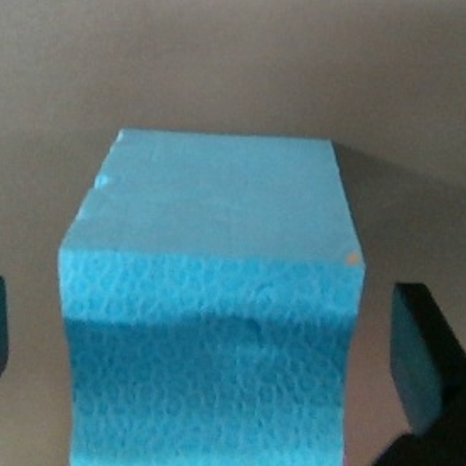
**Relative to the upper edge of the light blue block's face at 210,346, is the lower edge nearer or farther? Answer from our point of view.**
farther

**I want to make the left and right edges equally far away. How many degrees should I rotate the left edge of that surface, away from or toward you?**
turn it toward me by 3°

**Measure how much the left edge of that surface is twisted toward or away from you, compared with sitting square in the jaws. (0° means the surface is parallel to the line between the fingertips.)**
0°

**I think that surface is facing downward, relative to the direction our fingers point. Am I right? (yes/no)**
yes

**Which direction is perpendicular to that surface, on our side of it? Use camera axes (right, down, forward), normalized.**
(-0.01, 0.48, -0.88)

